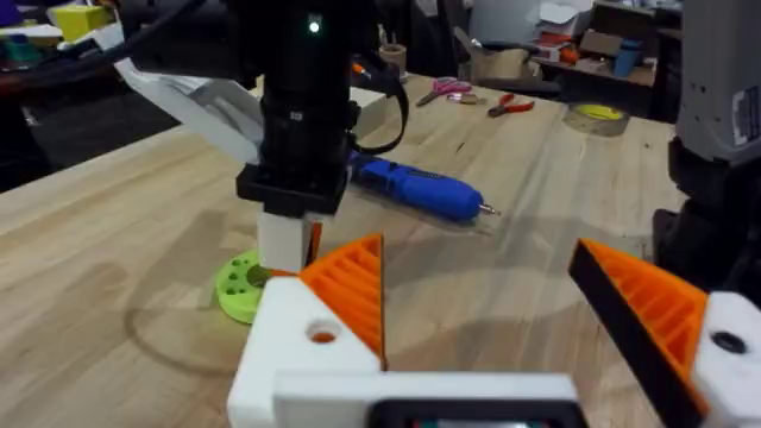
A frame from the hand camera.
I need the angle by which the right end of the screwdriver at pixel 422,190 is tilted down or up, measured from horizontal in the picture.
Down by 17 degrees.

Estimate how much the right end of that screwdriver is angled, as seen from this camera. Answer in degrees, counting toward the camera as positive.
21

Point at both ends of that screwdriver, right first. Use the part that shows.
498,213 and 348,167

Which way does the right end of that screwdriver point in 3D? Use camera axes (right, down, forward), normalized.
[0.85, 0.30, -0.42]

